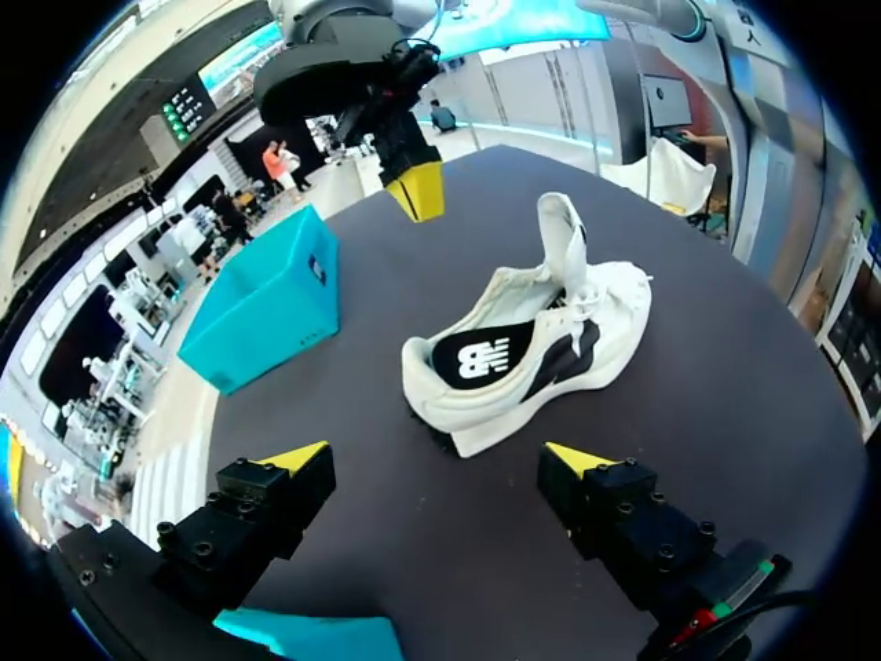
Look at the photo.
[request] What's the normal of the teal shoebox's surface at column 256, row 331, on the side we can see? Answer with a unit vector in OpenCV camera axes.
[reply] (0.31, 0.65, -0.70)
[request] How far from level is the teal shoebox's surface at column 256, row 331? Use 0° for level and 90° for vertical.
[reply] 89 deg.
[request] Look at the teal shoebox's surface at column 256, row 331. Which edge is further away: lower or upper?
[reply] Lower.
